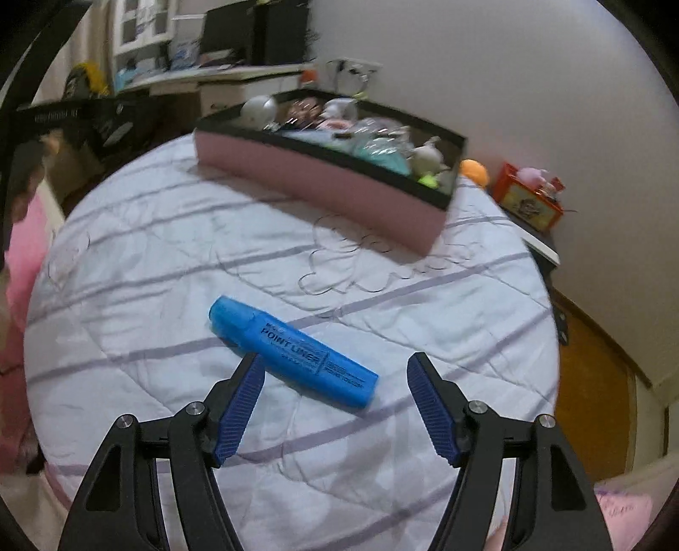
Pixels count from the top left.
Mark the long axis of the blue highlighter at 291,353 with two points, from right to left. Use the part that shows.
373,396 and 211,305

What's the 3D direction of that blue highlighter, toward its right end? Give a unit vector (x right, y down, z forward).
[0.89, 0.43, -0.16]

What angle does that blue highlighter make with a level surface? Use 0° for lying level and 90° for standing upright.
1 degree

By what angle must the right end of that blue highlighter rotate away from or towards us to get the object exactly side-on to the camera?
turn it away from us by 12 degrees

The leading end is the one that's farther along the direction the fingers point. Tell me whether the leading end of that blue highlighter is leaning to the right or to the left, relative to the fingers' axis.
to the left

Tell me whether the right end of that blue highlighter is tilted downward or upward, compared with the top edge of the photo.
downward

